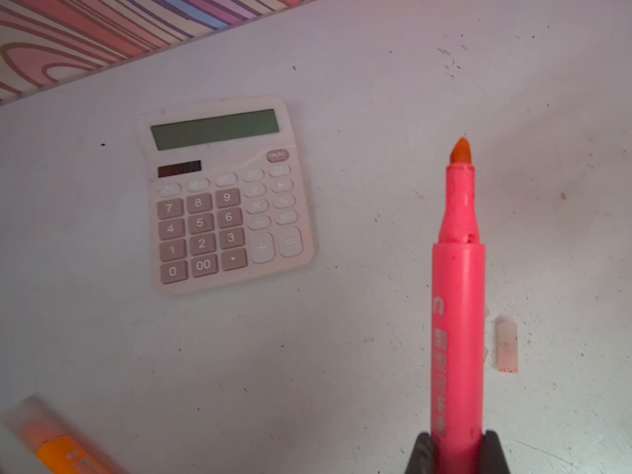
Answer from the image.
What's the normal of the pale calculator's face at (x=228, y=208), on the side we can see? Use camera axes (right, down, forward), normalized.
(-0.27, -0.35, -0.90)
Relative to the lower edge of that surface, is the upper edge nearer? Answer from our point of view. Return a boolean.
False
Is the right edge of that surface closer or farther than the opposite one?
Closer.
